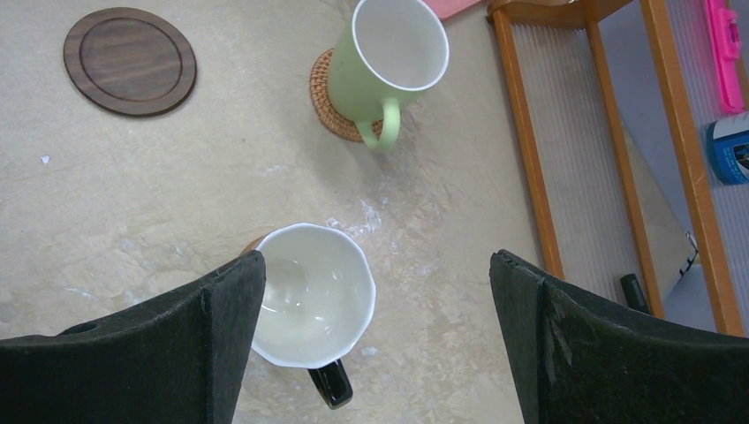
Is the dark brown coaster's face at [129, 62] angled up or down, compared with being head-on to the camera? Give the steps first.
Normal (right, down, forward): x=0.38, y=-0.15, z=-0.91
Result: Up

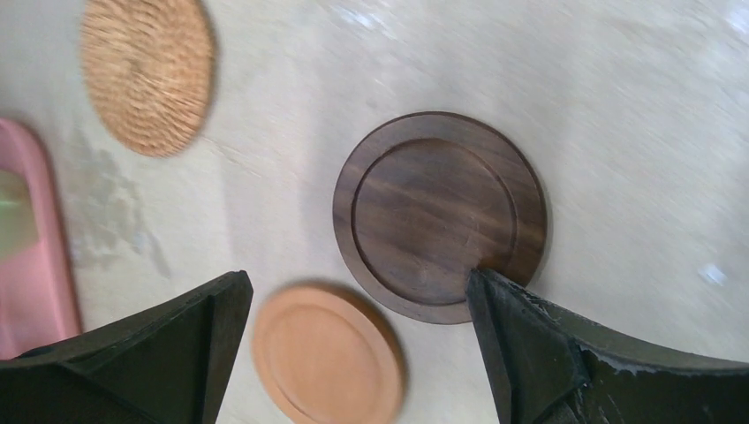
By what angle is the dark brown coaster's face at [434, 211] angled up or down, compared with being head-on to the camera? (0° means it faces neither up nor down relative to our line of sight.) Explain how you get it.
Normal (right, down, forward): x=-0.40, y=0.19, z=-0.90
Result: Down by 11°

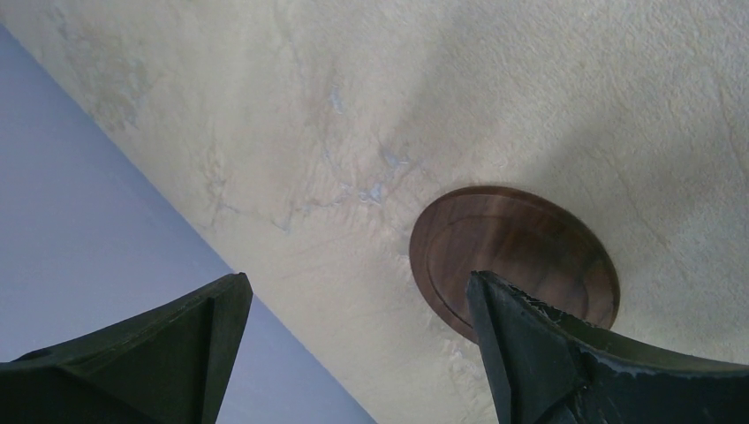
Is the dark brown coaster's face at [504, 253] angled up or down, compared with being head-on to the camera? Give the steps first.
Normal (right, down, forward): x=-0.55, y=0.47, z=-0.69
Result: Down

